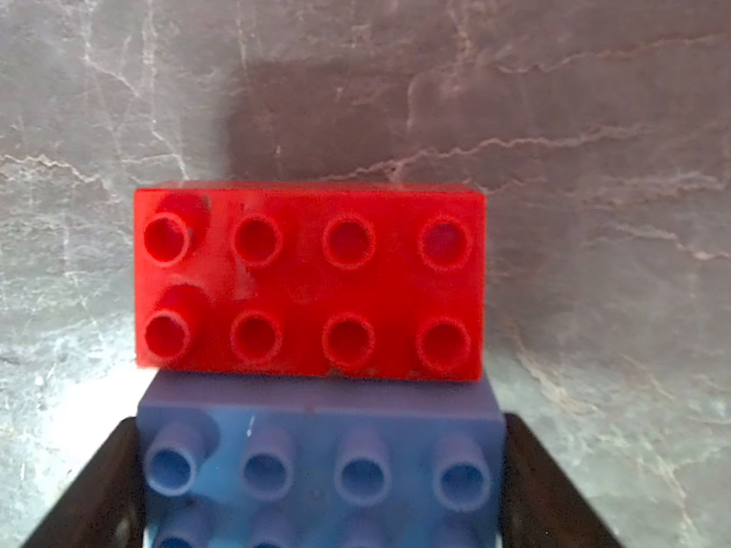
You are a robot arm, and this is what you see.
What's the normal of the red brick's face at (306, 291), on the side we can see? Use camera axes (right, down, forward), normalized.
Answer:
[0.01, 0.23, -0.97]
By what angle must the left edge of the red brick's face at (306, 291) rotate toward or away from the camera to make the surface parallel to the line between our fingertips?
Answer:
turn it 4° toward the camera
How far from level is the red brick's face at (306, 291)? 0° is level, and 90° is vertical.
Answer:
2°
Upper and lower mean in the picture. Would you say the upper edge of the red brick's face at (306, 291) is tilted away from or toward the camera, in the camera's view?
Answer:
toward the camera
